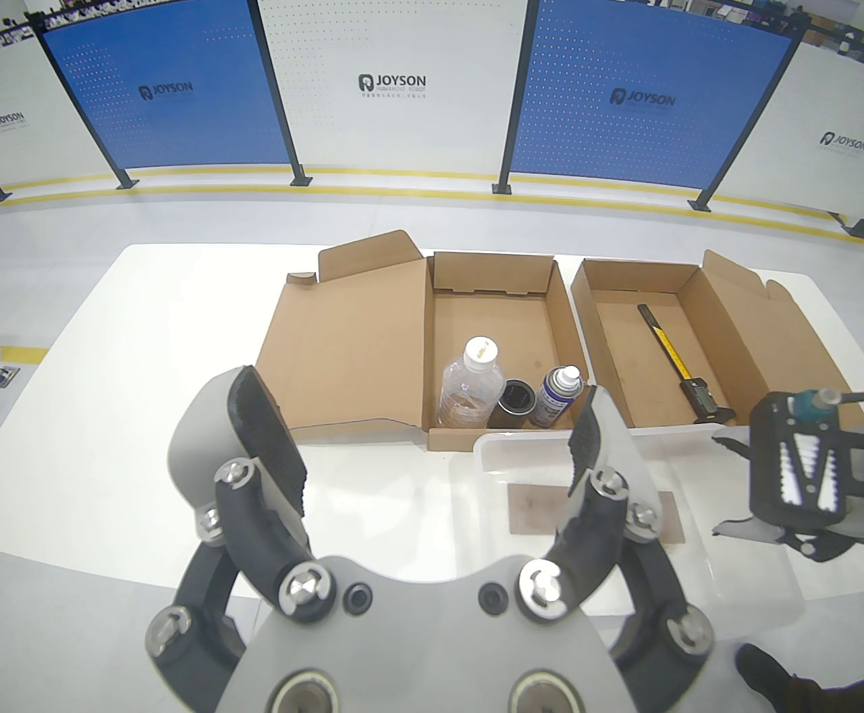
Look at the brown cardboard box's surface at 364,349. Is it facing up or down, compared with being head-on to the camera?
Up
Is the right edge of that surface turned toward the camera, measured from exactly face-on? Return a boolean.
True
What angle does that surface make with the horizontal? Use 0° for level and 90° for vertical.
16°
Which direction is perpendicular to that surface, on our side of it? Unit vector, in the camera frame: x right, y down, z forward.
(-0.27, -0.56, -0.79)
